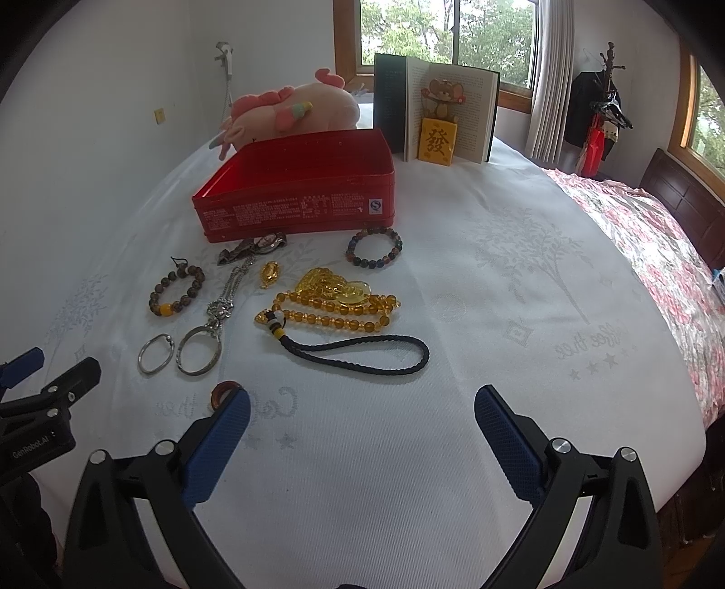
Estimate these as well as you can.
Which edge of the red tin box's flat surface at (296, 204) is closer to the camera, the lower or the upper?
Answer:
the upper edge
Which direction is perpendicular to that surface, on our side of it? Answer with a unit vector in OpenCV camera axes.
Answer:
[0.02, 0.72, -0.70]
